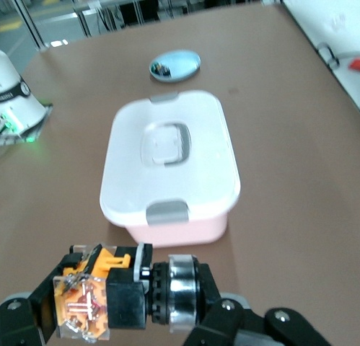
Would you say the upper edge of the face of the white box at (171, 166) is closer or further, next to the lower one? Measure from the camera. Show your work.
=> Normal (right, down, forward): x=-0.14, y=-0.65, z=-0.75
Result: further
